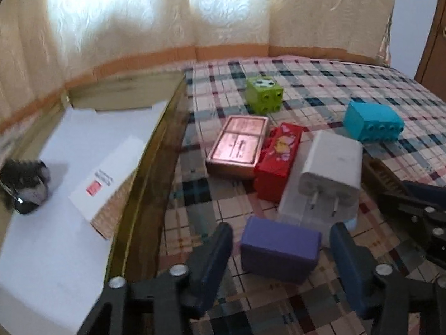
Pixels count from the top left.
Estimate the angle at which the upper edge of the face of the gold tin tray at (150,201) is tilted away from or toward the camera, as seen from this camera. 0 degrees.
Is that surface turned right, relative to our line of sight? Yes.
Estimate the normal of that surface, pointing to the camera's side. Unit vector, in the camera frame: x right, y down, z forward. (1.00, -0.01, -0.08)
